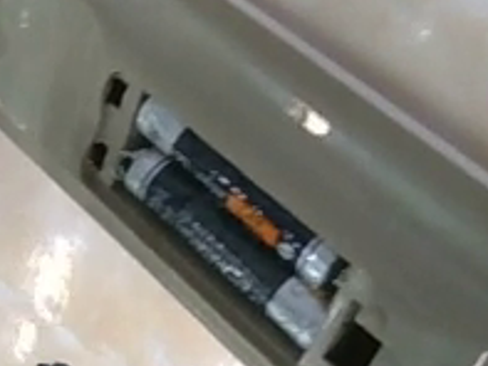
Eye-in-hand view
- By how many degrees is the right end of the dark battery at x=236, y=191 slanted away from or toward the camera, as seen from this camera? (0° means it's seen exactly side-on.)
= Toward by 27 degrees
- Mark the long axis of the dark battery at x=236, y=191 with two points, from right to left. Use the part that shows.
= x=334, y=279 and x=140, y=106
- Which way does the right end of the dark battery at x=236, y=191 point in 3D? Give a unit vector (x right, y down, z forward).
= (0.67, 0.60, -0.45)
